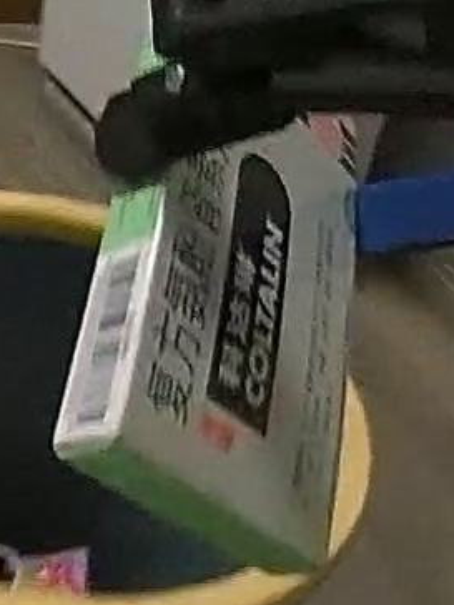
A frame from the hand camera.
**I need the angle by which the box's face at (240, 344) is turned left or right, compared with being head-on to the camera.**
52 degrees right.

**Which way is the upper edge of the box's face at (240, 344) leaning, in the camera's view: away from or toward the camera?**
Away from the camera.

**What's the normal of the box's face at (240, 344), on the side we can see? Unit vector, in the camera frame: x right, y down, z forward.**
[0.77, -0.21, -0.61]

